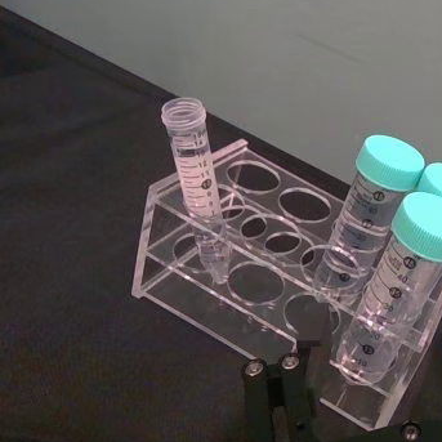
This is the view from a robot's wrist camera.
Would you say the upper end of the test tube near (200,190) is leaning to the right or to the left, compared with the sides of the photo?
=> Left.
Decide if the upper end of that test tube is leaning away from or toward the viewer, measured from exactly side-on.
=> Toward.
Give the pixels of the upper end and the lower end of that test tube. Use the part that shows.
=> (177,98) and (223,282)
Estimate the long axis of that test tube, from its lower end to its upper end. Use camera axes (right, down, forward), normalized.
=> [-0.18, -0.74, -0.64]
